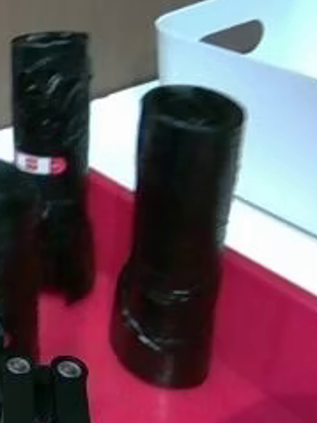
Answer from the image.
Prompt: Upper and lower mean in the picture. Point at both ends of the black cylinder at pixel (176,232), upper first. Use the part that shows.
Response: (196,87) and (154,383)

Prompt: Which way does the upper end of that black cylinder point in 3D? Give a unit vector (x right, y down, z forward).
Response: (0.12, -0.81, -0.57)

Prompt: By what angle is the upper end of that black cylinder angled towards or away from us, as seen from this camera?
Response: Towards by 37 degrees.

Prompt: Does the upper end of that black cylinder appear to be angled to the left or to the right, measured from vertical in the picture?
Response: Right.

